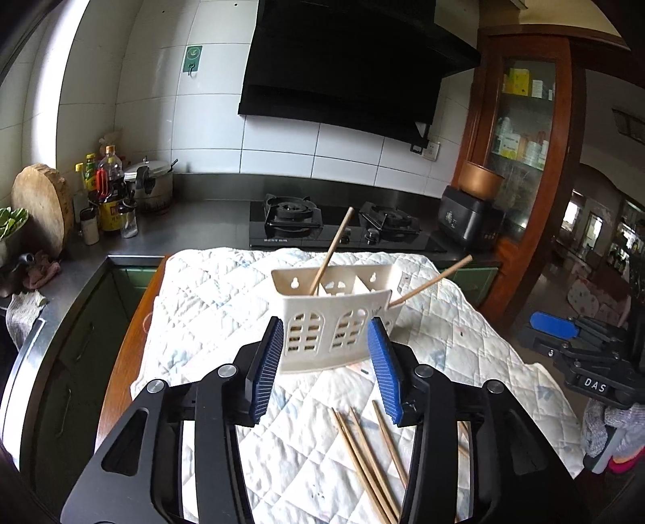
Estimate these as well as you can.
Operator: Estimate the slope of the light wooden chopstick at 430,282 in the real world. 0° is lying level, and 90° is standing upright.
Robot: 51°.
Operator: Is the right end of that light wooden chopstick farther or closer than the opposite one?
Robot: Closer.
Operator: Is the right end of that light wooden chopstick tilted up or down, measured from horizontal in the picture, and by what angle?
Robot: 31° up.
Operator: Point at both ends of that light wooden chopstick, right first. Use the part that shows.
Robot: 472,256 and 388,307
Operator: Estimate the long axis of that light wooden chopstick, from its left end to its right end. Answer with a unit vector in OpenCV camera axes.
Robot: x=0.72, y=-0.52, z=-0.47
